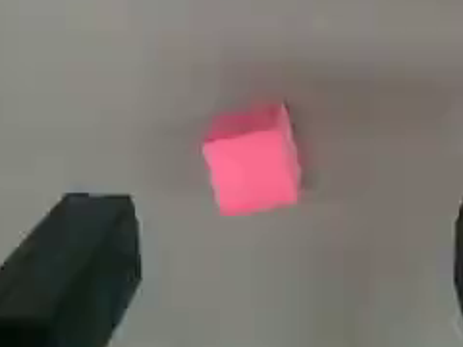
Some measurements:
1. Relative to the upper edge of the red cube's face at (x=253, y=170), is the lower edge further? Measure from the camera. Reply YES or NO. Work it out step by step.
Normal (right, down, forward): (-0.15, 0.41, -0.90)
Result: YES
